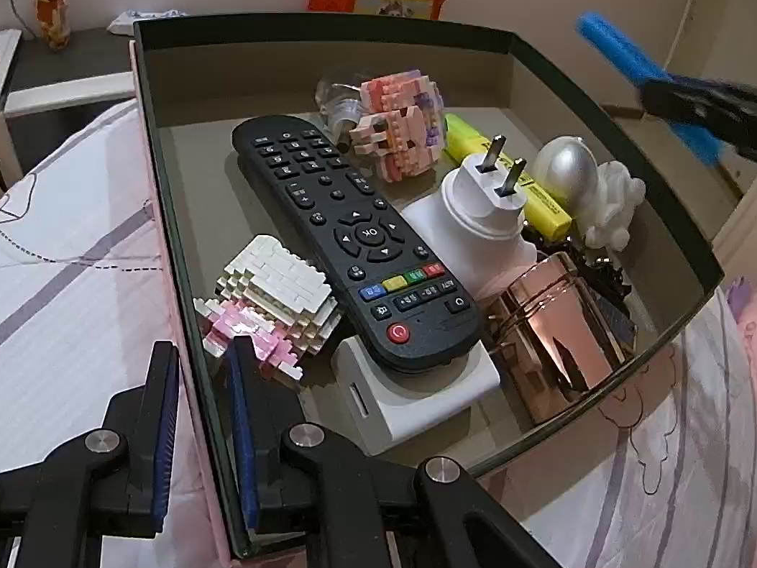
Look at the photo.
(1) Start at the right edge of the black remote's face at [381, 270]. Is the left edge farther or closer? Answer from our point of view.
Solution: Closer
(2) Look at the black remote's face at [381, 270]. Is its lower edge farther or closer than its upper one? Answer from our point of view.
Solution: Closer
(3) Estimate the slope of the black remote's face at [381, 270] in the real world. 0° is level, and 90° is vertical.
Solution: 7°
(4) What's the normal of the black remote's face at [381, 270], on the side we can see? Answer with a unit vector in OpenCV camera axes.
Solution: (0.24, -0.65, -0.72)
